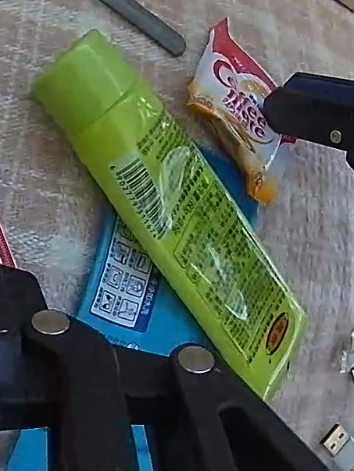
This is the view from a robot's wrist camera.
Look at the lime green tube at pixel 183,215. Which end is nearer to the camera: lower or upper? Upper
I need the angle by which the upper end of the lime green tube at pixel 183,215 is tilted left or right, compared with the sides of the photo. Left by 34 deg
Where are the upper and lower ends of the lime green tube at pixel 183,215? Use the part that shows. 61,54 and 287,384
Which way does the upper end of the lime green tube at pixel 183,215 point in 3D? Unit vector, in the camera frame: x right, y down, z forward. x=-0.52, y=-0.70, z=-0.49
